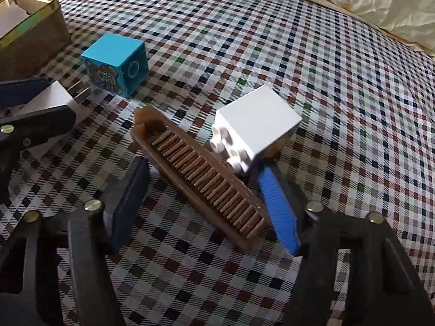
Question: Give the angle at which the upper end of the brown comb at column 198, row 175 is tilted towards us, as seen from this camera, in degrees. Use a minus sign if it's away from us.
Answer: -16

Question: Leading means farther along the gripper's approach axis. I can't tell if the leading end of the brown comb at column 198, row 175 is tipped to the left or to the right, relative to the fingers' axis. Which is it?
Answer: left

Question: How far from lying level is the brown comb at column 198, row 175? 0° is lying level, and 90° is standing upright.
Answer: 0°

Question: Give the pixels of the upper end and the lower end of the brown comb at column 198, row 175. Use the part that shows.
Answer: column 137, row 109 and column 263, row 237

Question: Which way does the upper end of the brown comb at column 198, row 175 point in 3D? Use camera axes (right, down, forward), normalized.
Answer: (-0.70, -0.68, 0.22)

